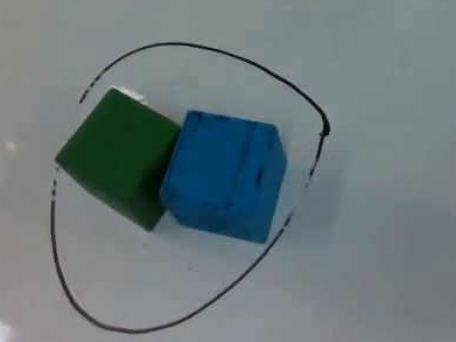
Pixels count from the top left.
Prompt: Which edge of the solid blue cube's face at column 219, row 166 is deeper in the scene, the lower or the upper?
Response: upper

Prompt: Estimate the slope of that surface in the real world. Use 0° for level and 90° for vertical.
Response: 2°

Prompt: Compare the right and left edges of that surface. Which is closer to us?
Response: right

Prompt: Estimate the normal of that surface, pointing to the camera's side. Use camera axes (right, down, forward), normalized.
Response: [-0.17, -0.34, -0.93]

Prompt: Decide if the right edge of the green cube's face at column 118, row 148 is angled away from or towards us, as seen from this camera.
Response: towards

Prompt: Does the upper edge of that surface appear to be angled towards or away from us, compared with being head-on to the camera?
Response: away

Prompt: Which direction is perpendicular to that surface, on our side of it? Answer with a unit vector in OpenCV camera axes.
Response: [-0.21, -0.34, -0.92]

